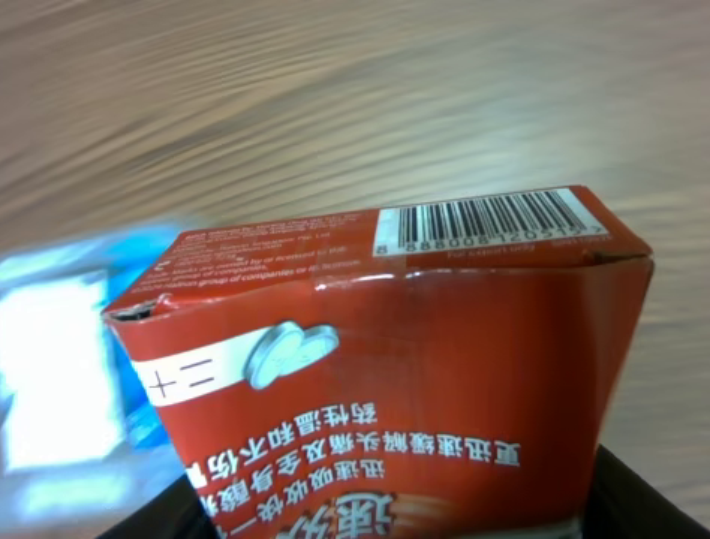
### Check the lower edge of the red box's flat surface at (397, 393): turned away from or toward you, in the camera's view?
away

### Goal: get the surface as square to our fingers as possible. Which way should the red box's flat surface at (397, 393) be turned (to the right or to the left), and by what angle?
turn it left by 1°

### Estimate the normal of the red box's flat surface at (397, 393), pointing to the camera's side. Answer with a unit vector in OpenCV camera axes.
[-0.09, 0.38, -0.92]

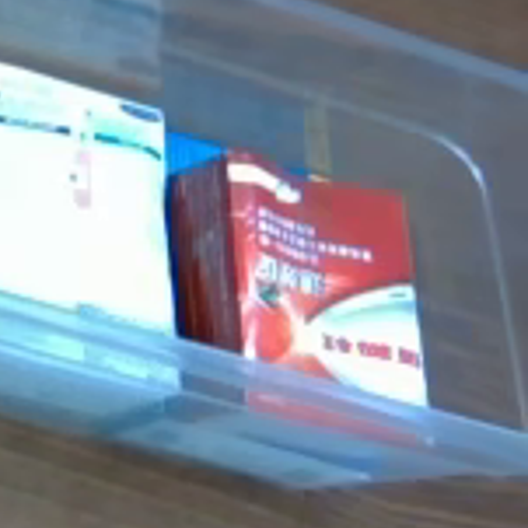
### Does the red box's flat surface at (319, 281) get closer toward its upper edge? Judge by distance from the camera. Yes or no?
no

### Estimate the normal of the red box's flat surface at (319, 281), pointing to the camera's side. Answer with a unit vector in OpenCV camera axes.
[0.73, -0.32, -0.60]

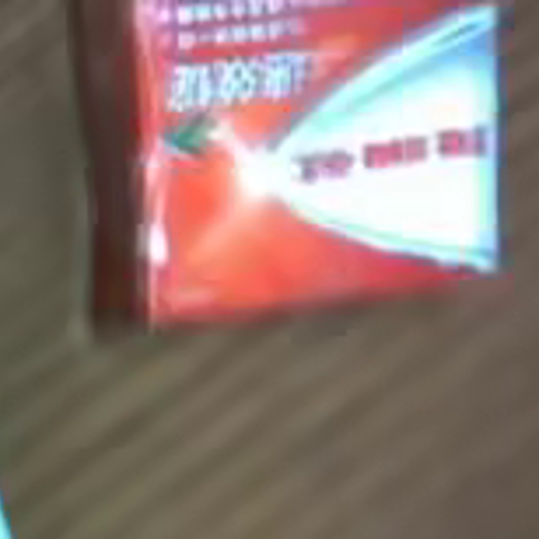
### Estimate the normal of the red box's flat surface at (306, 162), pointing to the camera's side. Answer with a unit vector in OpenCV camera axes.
[0.46, -0.12, -0.88]

